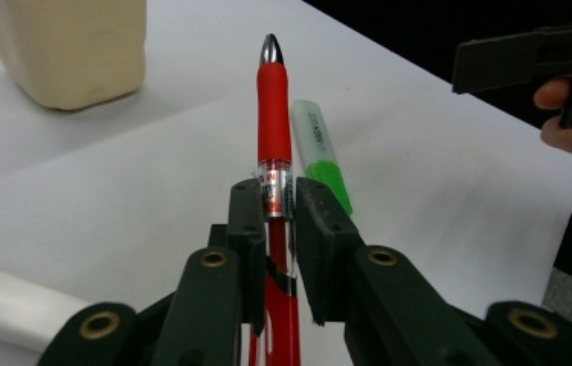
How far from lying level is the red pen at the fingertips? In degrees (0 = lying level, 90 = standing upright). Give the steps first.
Ends: upper x=269, y=34; lower x=284, y=365
Axis, lower to upper (right, down, forward): [-0.05, -0.97, 0.22]
Up: [0.29, -0.67, -0.68]
Result: 29 degrees
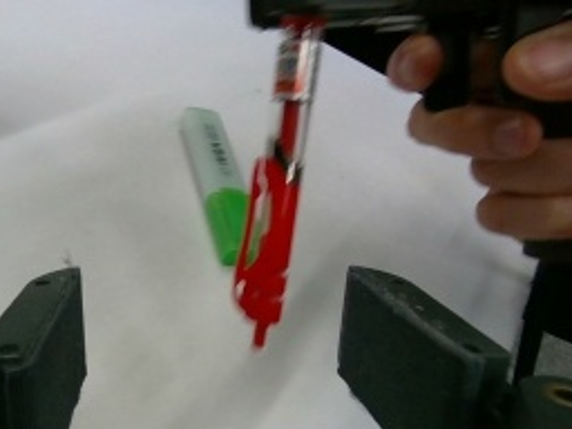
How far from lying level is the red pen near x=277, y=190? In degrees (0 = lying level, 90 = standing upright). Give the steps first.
Ends: lower x=251, y=346; upper x=306, y=16
Axis, upper to lower (right, down, forward): [-0.15, 0.99, 0.04]
Up: [0.39, -0.72, -0.58]
Result: 52 degrees
